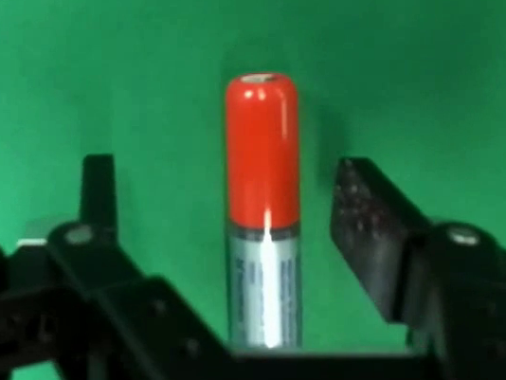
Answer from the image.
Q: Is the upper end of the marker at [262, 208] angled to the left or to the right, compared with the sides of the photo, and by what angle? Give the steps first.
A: Ends: upper [260, 73]; lower [265, 350]
Result: 1° left
